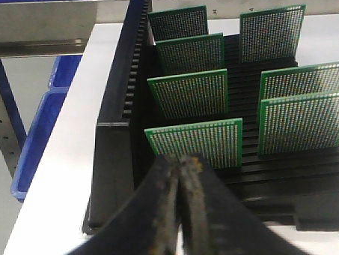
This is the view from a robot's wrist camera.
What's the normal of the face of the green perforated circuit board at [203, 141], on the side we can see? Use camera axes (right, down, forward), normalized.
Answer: [0.11, 0.84, -0.53]
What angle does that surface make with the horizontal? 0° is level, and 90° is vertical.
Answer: 72°
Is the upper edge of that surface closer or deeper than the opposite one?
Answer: Closer
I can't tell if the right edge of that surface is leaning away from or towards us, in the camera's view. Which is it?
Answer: Away
